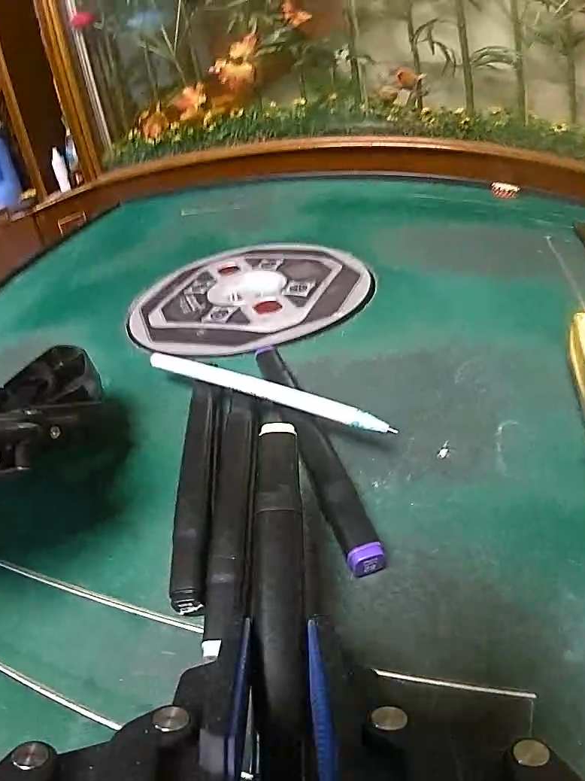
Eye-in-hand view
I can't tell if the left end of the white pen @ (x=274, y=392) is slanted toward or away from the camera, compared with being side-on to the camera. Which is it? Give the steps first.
Ends: left (x=150, y=358); right (x=397, y=432)
Axis, right to left (right, down, forward): x=-0.84, y=-0.25, z=0.48
Result: away

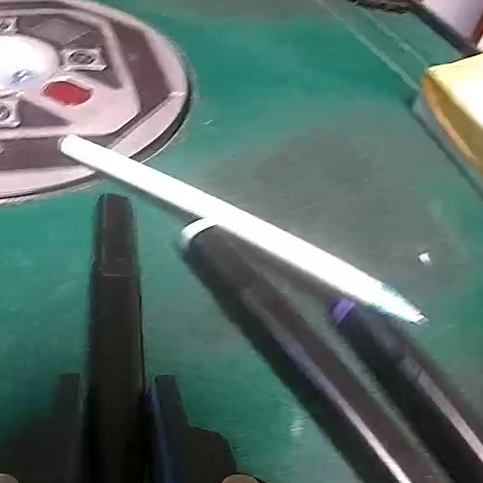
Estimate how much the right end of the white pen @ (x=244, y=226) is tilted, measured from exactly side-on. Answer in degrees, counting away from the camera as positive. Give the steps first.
Ends: right (x=423, y=320); left (x=60, y=140)
Axis, left to right (right, down, forward): x=0.90, y=0.44, z=-0.05
Result: -4

